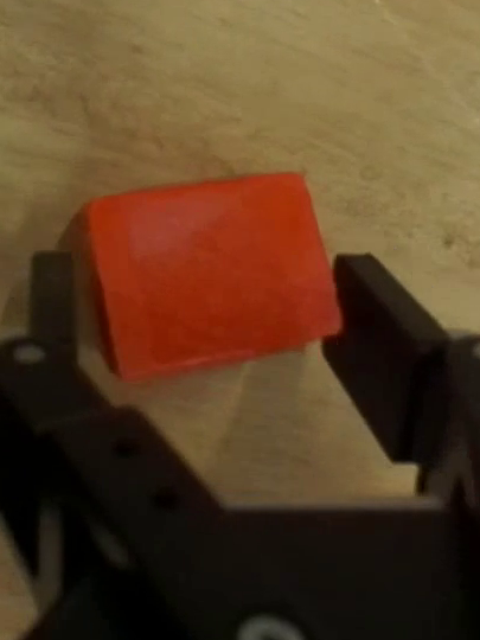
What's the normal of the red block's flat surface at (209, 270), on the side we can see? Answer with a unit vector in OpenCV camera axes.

x=0.30, y=-0.06, z=-0.95

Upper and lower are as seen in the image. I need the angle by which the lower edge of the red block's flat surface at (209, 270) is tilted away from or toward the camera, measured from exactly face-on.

toward the camera by 7 degrees

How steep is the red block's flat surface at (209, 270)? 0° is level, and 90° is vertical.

23 degrees

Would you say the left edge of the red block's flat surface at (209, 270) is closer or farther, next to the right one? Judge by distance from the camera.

closer

